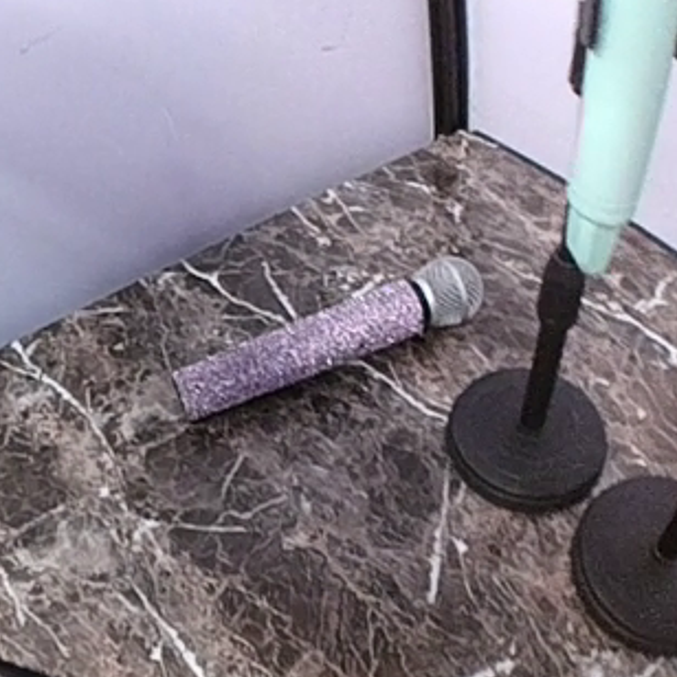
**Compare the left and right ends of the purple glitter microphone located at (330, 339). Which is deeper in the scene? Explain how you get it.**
Ends: right (480, 278); left (180, 399)
Axis, left to right (right, down, forward): [0.90, -0.36, 0.26]
Result: The right end

